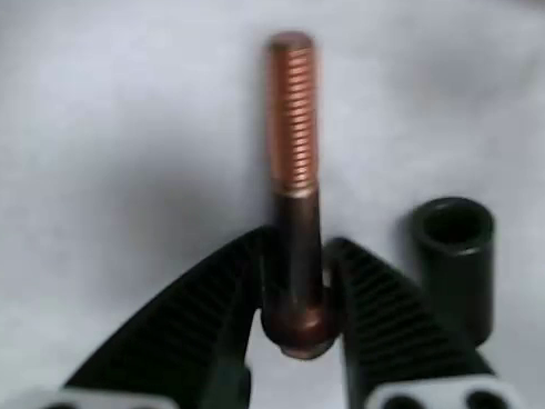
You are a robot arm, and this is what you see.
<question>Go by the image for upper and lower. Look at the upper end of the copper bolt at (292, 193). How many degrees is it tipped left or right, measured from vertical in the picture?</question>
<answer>Left by 1°.</answer>
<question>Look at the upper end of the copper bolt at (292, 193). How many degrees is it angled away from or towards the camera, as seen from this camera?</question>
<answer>Towards the camera by 34°.</answer>
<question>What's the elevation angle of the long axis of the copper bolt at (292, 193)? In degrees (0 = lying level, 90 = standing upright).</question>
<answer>6°.</answer>
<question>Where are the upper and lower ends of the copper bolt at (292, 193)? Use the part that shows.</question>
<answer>(290, 32) and (295, 358)</answer>
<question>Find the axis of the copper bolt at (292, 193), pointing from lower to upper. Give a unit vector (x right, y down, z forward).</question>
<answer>(-0.03, -0.85, -0.52)</answer>
